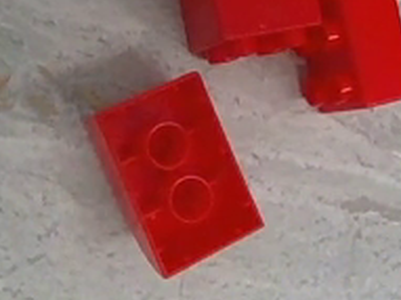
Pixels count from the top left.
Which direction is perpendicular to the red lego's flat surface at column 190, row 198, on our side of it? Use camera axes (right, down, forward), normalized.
(0.17, 0.00, -0.99)
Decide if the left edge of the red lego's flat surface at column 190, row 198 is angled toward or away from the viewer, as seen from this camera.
toward the viewer
